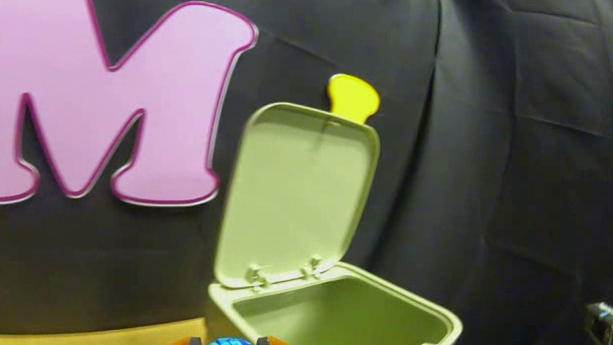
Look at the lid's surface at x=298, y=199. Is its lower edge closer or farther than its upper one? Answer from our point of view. Farther
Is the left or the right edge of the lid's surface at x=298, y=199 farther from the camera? Right
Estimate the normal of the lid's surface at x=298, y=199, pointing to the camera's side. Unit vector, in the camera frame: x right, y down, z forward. x=0.68, y=0.20, z=-0.70
